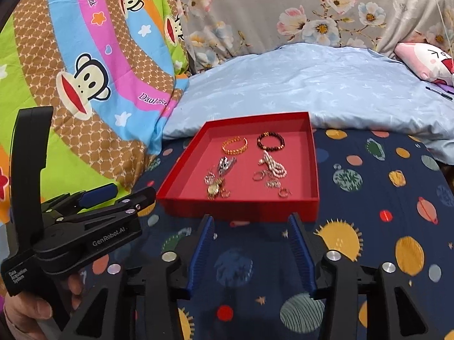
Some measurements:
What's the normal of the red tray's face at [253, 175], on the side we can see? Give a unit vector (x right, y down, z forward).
x=-0.27, y=-0.73, z=-0.62

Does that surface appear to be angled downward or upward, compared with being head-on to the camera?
Upward.

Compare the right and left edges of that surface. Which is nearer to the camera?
The right edge.

